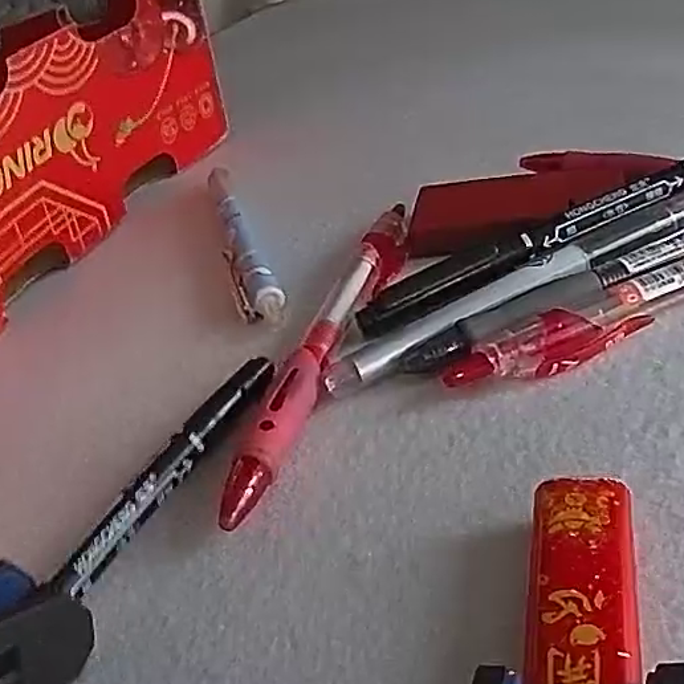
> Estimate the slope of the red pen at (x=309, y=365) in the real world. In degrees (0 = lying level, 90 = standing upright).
1 deg
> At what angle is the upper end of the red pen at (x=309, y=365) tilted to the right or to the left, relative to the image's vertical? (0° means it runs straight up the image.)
Right by 30 deg
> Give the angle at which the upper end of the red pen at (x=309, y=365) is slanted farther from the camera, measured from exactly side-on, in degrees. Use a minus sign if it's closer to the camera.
50
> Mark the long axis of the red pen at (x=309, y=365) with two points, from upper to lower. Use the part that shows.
(x=406, y=208) and (x=221, y=527)
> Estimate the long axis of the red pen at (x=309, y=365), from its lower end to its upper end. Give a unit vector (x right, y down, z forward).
(0.32, -0.57, 0.76)
